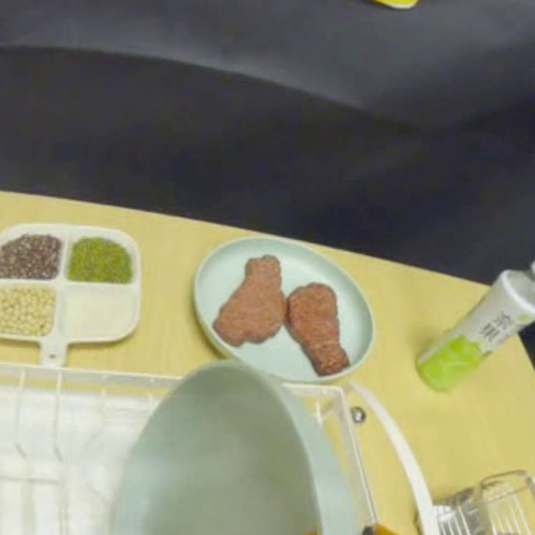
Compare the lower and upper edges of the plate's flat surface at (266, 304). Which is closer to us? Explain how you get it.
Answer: Normal (right, down, forward): (0.23, -0.69, -0.69)
Result: lower
